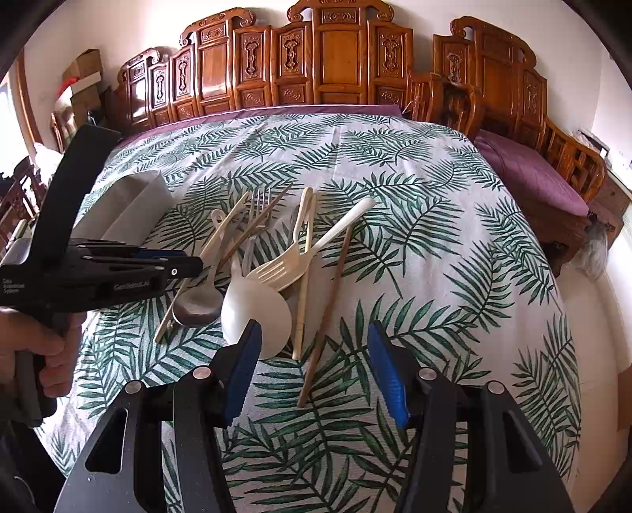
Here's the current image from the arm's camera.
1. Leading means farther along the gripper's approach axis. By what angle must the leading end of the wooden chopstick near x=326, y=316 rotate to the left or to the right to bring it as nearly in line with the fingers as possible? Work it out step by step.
Ends: upper x=351, y=223; lower x=300, y=407
Axis, lower to upper (right, down, forward): (0.26, -0.73, 0.63)
Fingers: (-0.01, -0.22, 0.98)
Result: Turn it 19° left
